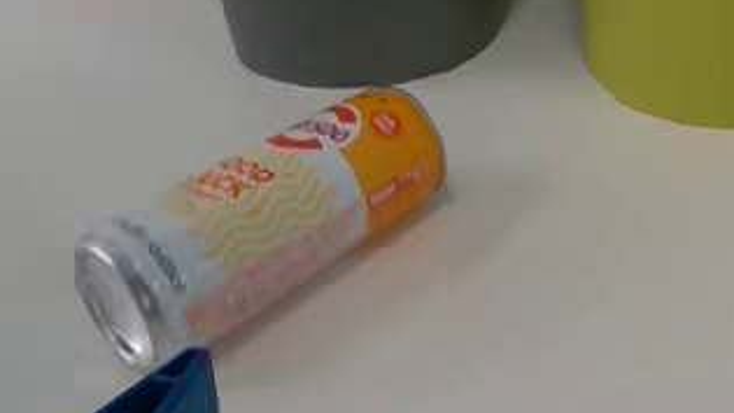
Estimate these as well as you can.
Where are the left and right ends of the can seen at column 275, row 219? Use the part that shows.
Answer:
column 102, row 332 and column 430, row 118
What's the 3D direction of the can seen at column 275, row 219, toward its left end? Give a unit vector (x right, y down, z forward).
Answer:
(-0.69, 0.49, -0.53)
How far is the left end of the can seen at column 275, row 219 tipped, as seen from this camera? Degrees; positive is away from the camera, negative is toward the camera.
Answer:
-28
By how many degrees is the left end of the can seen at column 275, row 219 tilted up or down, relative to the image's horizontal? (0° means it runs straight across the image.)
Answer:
33 deg down
